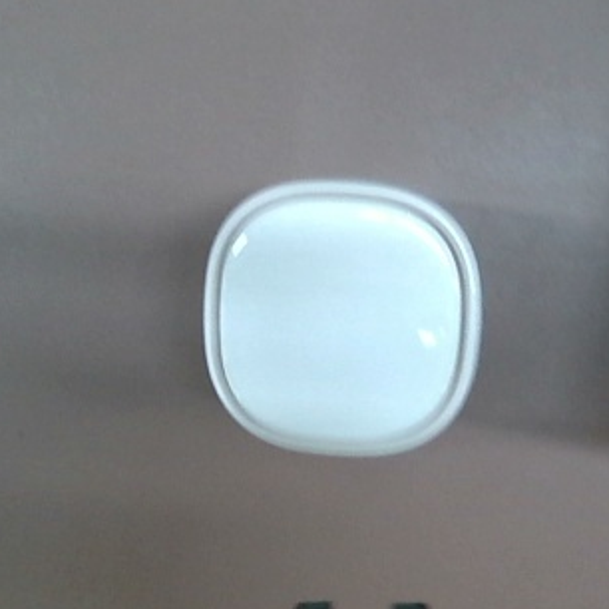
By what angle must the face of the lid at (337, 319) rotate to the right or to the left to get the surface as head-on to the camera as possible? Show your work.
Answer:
Normal (right, down, forward): x=-0.16, y=0.12, z=-0.98
Result: Turn it 7 degrees right.
